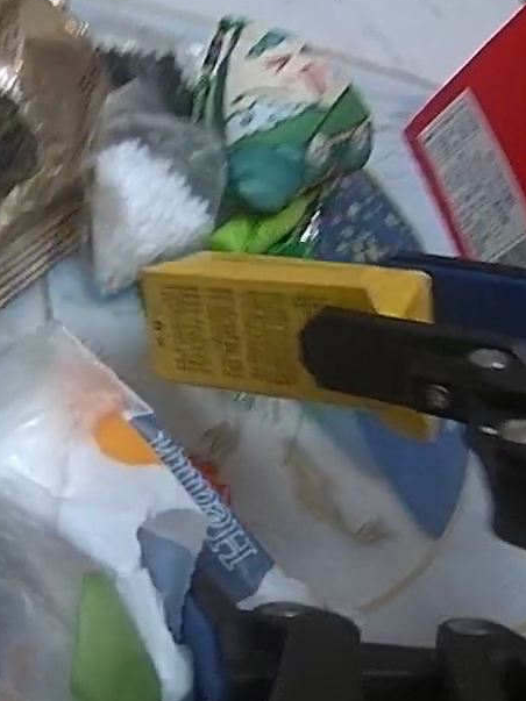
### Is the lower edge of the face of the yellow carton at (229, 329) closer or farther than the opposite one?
Farther

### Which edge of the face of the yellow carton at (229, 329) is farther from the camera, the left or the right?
Left

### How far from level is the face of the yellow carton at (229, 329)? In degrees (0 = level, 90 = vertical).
87 degrees

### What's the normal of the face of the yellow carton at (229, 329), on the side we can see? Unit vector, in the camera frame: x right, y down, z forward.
(-0.54, 0.39, -0.75)

